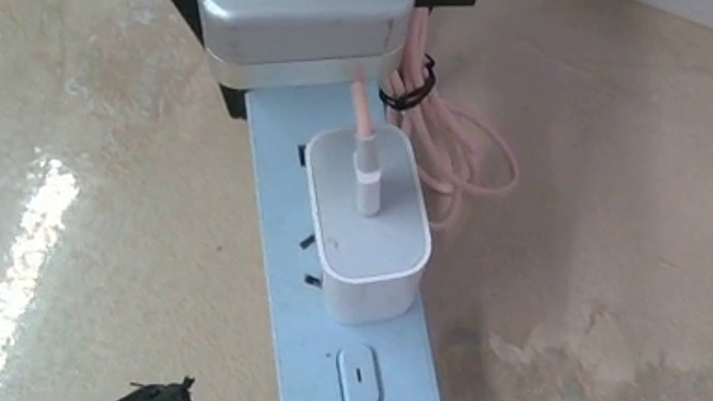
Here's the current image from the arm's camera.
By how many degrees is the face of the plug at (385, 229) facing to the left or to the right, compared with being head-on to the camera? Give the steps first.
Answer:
Normal (right, down, forward): [-0.01, -0.36, -0.93]
Result: right by 2°
